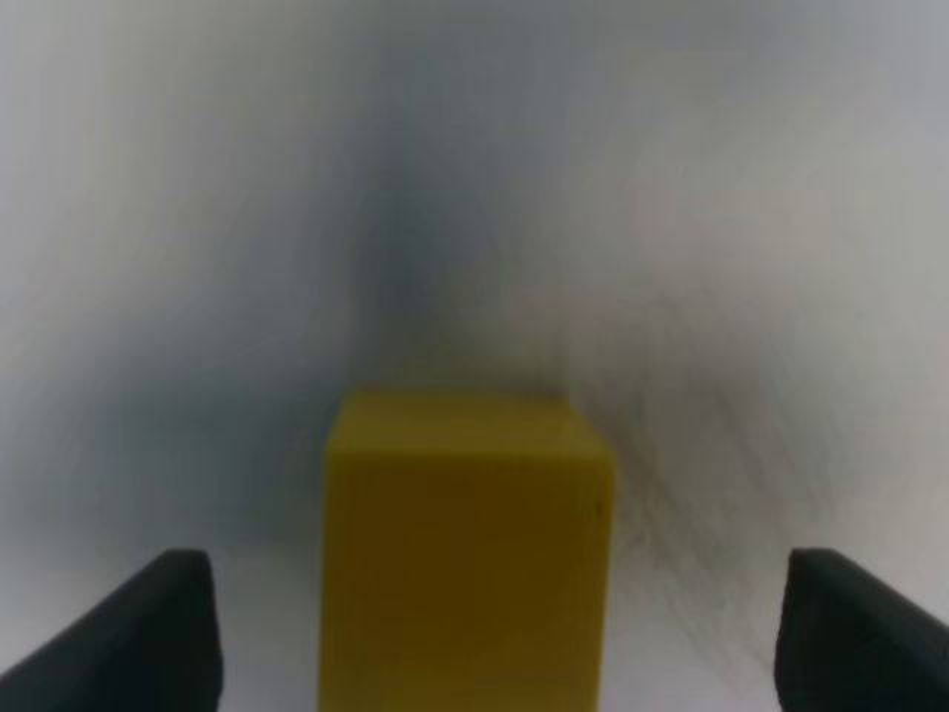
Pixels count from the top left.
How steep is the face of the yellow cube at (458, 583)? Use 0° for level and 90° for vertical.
2°

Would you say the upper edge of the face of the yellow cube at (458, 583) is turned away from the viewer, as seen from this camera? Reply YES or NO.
NO

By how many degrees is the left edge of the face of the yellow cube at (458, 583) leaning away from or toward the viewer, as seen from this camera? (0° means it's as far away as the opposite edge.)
2° toward

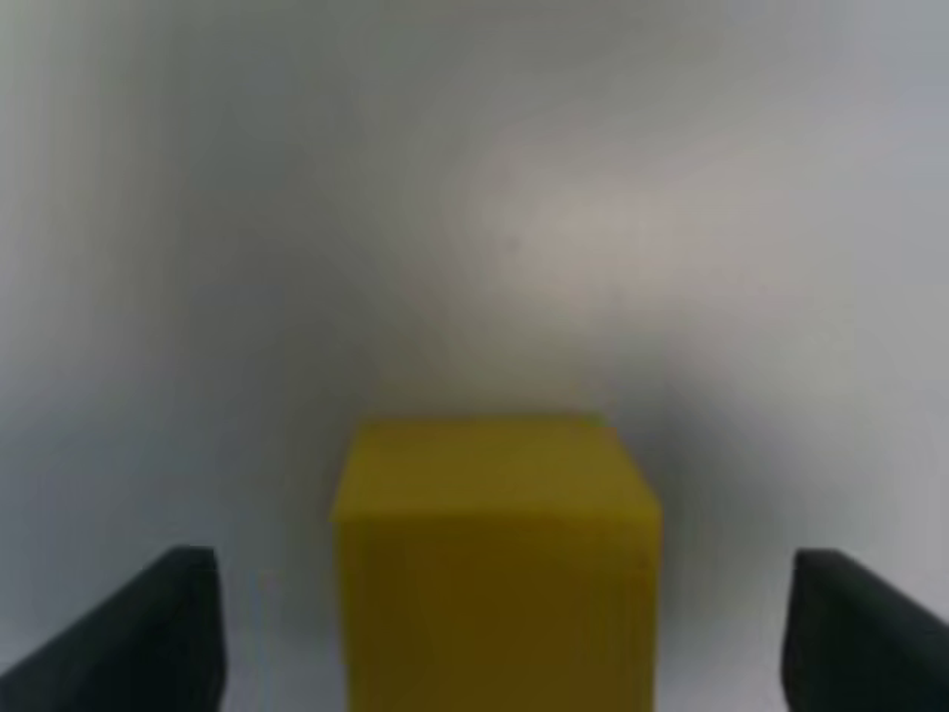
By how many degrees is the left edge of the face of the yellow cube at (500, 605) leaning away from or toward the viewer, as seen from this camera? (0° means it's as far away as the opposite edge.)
3° toward

